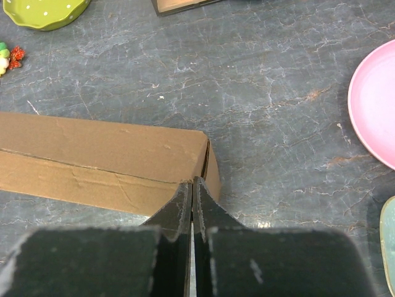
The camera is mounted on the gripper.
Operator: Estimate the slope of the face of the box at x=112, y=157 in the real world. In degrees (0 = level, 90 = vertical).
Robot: 32°
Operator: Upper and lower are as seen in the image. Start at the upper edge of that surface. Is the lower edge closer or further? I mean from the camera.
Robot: Closer
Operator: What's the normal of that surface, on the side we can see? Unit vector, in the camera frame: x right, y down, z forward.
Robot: [-0.05, -0.71, -0.71]
